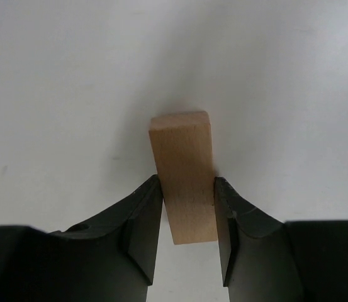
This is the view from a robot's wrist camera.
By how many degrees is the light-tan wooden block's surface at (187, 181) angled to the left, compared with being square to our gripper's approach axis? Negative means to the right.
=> -2
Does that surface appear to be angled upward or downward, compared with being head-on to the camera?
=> Downward.
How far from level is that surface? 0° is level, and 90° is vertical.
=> 8 degrees.
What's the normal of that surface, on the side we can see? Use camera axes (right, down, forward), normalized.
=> [-0.04, 0.52, -0.85]
